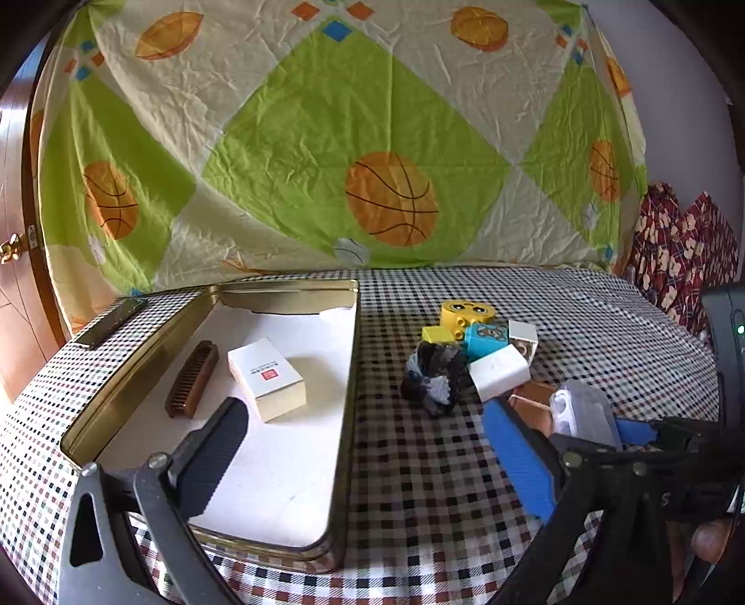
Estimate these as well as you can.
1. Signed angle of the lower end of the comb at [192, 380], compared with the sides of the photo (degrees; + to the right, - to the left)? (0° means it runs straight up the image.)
-25
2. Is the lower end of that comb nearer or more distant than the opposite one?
Nearer.
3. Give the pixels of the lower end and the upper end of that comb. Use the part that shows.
[175, 419] and [211, 341]
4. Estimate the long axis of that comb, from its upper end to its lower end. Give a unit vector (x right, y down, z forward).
[0.17, 0.43, -0.89]
